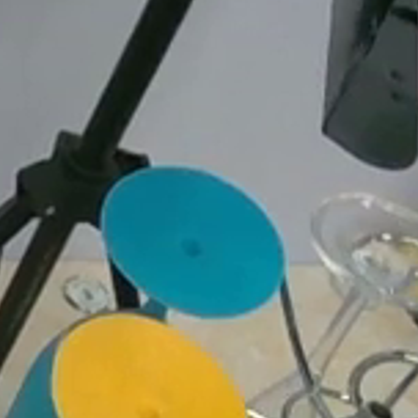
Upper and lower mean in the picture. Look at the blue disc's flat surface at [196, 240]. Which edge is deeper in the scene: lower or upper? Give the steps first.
Normal (right, down, forward): [0.33, -0.66, -0.68]
Result: upper
